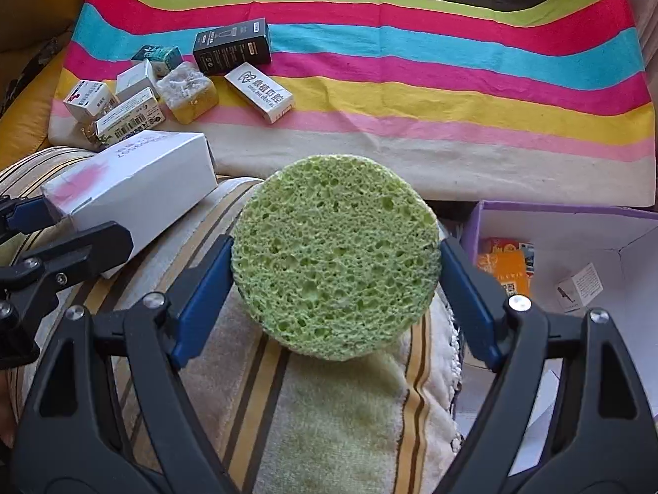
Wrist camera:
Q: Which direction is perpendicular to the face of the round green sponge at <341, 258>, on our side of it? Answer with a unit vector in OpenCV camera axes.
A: [-0.01, -0.08, -1.00]
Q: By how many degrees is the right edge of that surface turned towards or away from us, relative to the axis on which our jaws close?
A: away by 1°
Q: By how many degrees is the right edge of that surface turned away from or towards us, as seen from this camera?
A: away by 2°
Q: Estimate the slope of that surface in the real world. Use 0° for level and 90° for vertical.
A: 13°
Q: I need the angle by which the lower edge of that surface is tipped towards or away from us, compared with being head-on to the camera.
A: towards by 2°
